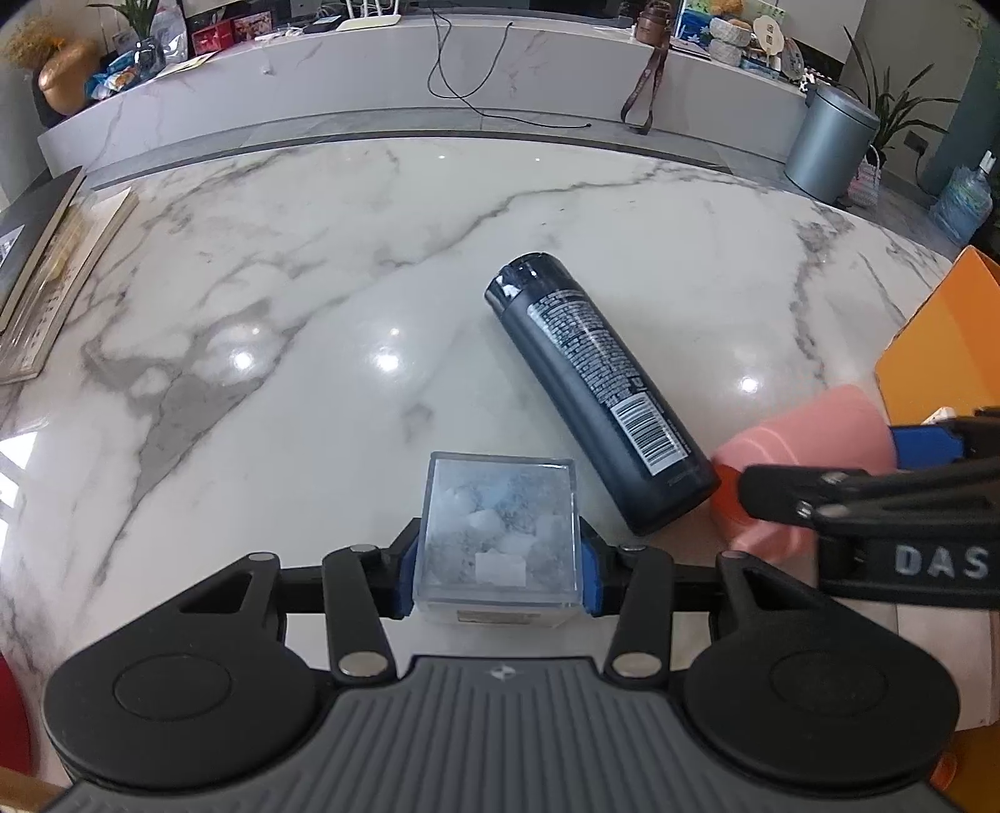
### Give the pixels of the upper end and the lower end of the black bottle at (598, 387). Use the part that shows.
(509, 263) and (681, 515)

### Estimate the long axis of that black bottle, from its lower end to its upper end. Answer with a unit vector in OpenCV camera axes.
x=-0.42, y=-0.77, z=0.48

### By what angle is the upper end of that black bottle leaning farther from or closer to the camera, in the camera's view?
farther by 27 deg

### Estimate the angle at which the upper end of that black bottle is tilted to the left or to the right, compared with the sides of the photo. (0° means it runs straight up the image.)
left by 34 deg

